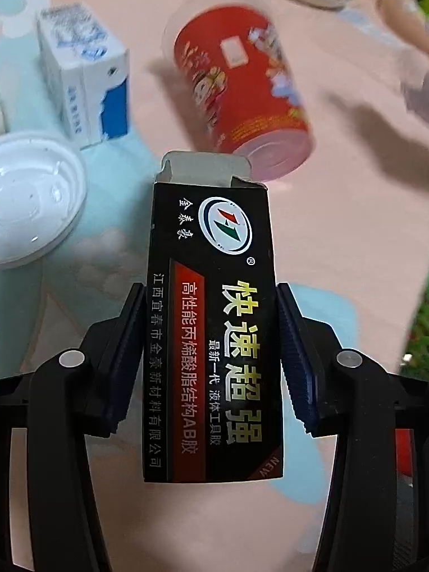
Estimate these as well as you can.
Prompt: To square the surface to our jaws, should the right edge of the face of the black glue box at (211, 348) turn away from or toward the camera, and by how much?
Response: Turn it 7° toward the camera.

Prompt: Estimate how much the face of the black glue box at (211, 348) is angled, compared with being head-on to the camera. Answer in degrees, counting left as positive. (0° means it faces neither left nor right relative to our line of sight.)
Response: -8

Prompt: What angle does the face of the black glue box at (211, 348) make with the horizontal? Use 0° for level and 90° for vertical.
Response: 4°.

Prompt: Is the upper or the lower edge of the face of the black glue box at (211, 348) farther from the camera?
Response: The upper edge.

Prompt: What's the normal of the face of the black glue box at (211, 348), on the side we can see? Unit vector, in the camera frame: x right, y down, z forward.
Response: [0.14, -0.32, -0.94]

